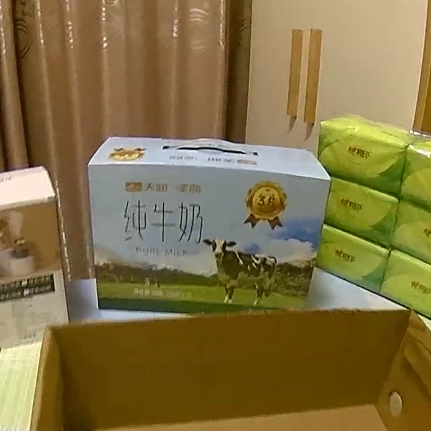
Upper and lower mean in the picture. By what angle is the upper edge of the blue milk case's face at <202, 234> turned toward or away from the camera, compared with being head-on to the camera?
Toward by 24°.
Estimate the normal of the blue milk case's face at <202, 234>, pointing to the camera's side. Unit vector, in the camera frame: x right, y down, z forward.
x=0.02, y=0.36, z=-0.93
